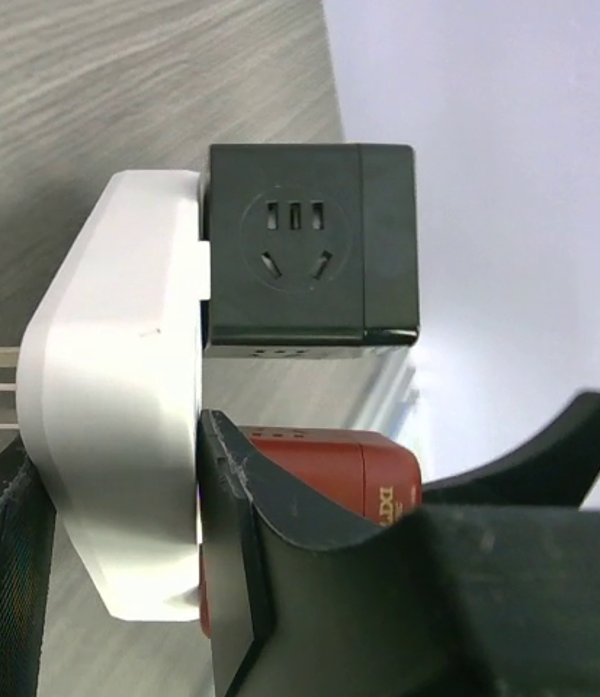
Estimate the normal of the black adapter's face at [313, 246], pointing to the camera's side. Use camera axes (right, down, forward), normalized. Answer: (0.15, -0.10, -0.98)
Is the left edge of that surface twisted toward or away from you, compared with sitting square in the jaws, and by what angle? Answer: 7 degrees away from me
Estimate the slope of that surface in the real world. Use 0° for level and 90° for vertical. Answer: 57 degrees
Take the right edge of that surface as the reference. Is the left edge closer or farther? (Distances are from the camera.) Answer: closer
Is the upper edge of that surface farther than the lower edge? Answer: yes
